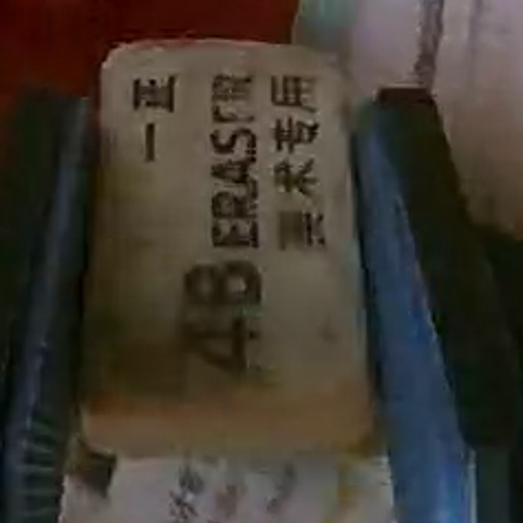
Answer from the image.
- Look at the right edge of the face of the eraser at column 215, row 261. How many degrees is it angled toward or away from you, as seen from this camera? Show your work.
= Normal (right, down, forward): (0.06, -0.54, -0.84)
Result: 3° away.
